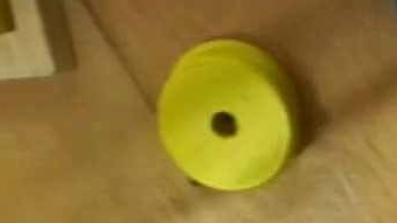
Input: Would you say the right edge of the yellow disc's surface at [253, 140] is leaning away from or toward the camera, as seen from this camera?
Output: toward
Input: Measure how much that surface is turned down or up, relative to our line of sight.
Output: 9° down
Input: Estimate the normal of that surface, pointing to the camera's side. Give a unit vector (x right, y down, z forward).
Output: (-0.30, 0.13, -0.95)
